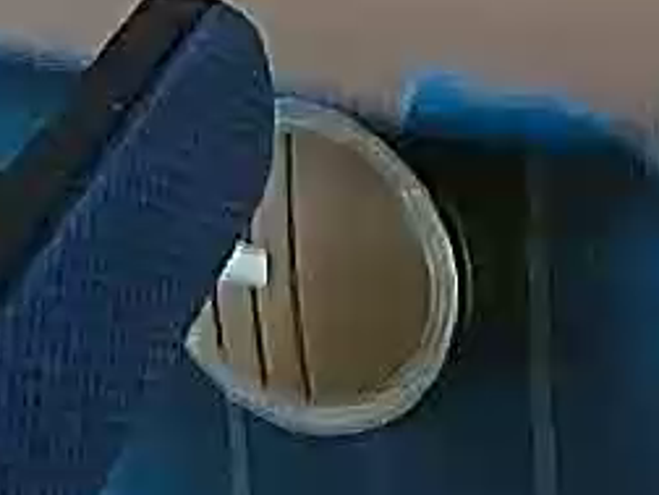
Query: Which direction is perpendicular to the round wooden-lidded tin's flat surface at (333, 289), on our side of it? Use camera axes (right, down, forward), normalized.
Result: x=-0.45, y=0.20, z=-0.87
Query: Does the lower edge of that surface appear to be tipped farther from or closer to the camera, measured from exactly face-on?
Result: Farther.
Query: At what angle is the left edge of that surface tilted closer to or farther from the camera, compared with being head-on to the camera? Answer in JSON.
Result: {"direction": "farther", "degrees": 28}
